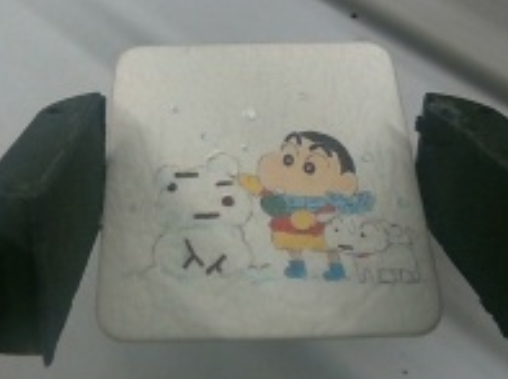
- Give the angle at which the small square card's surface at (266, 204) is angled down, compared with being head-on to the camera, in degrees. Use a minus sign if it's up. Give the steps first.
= Normal (right, down, forward): [0.05, -0.31, -0.95]
Result: -17
